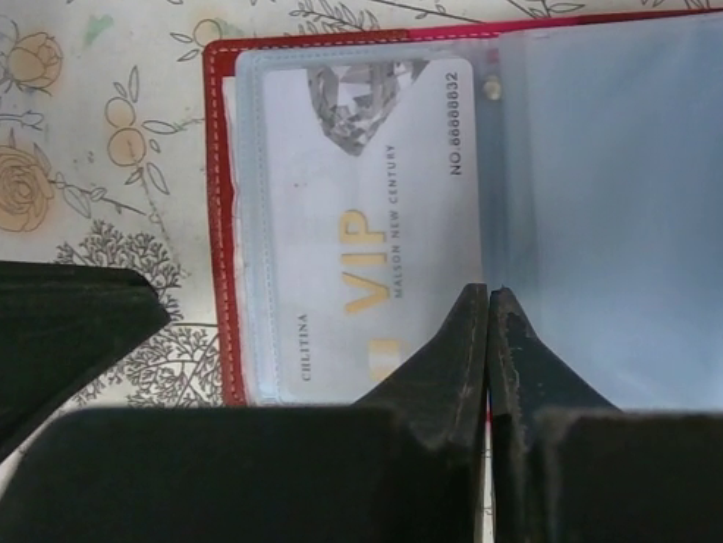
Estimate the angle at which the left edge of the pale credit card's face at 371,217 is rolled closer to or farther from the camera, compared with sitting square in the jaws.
8° farther

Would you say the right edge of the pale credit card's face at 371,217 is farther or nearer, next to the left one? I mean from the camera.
nearer

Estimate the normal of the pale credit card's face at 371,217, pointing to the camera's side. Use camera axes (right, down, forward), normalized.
x=-0.35, y=0.17, z=-0.92

